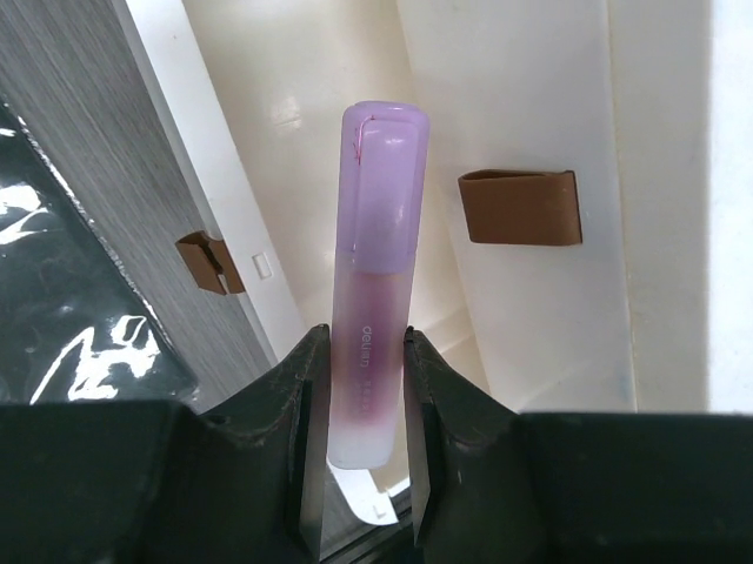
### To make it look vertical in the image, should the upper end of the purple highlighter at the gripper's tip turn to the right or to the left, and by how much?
turn it to the left by 5°

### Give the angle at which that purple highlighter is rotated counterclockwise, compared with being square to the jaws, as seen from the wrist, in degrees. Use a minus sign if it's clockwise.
-5

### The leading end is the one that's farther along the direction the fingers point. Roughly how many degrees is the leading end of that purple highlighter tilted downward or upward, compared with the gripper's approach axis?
upward by 59°

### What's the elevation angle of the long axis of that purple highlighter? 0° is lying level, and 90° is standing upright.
6°

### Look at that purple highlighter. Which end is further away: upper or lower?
the lower end

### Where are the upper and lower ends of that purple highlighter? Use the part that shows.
(x=388, y=102) and (x=359, y=469)

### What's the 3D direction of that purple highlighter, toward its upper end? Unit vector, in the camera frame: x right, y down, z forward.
(0.08, -0.94, -0.33)

